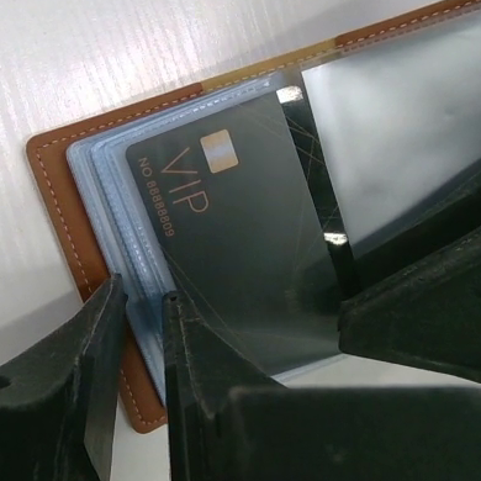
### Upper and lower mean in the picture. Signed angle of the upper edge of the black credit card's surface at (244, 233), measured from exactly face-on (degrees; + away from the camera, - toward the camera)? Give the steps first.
Normal (right, down, forward): x=0.27, y=0.17, z=-0.95
Result: -9

